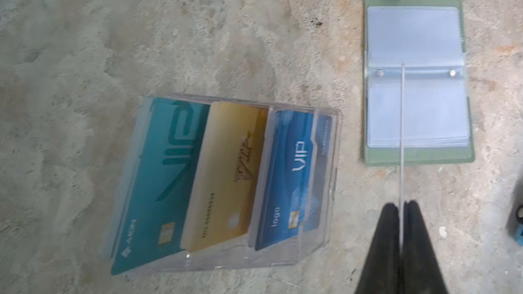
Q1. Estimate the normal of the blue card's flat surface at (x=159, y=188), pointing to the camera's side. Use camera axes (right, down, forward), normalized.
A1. [0.74, 0.11, -0.66]

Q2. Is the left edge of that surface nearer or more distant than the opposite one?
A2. Nearer

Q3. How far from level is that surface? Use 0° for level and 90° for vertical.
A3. 65 degrees

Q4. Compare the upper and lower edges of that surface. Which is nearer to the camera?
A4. Upper

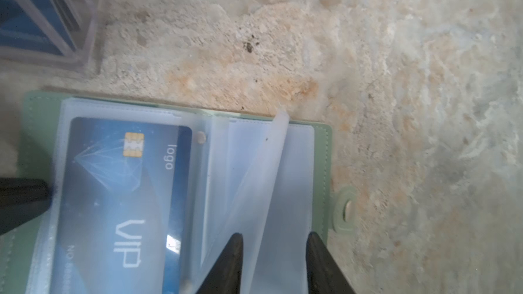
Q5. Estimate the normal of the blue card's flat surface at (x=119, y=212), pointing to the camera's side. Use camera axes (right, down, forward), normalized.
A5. [0.17, 0.02, -0.99]

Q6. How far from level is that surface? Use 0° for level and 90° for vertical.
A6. 1 degree

